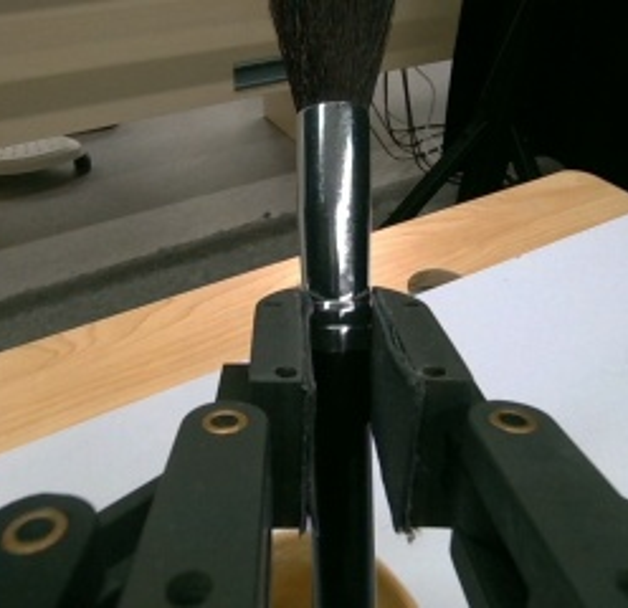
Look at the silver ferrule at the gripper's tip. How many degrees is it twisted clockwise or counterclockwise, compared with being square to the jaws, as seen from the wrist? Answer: 2 degrees counterclockwise
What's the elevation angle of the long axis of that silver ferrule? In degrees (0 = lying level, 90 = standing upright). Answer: 55 degrees
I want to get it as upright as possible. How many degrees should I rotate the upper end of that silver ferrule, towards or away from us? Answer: turn it 35 degrees towards us
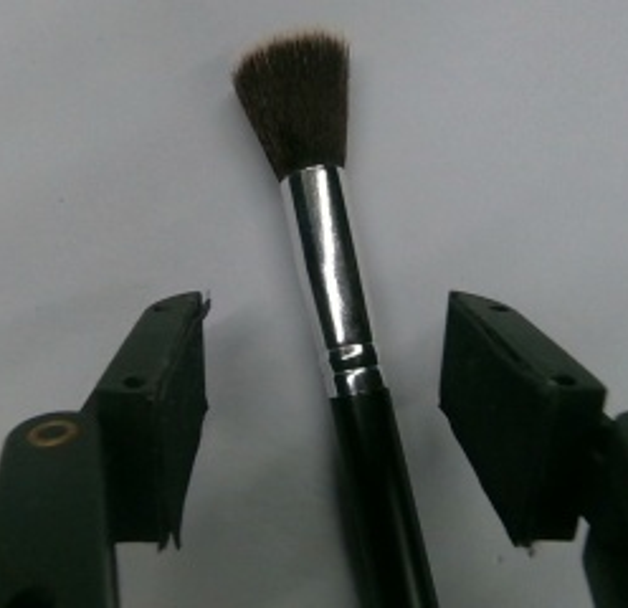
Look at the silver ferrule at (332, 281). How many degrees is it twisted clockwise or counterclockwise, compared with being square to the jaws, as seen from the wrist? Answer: 11 degrees counterclockwise
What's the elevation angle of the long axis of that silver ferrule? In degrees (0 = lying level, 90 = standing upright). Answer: 1 degree
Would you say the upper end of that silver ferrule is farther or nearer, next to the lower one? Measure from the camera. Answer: farther
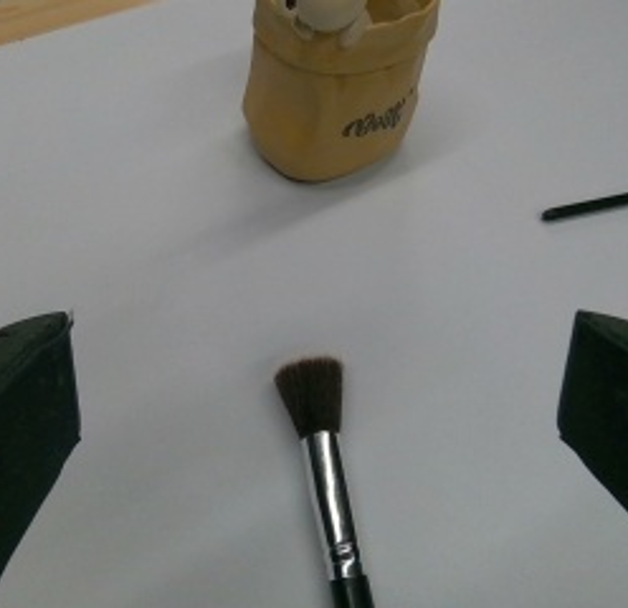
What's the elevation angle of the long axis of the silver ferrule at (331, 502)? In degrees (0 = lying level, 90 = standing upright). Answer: 4 degrees
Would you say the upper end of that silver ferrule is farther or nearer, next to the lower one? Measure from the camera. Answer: farther
